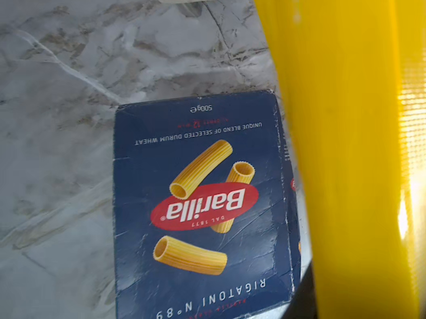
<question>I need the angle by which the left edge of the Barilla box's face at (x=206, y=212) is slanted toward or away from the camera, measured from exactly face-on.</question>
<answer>away from the camera by 14 degrees</answer>
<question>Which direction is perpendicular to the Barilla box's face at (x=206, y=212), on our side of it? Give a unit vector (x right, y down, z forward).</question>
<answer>[-0.23, 0.01, -0.97]</answer>
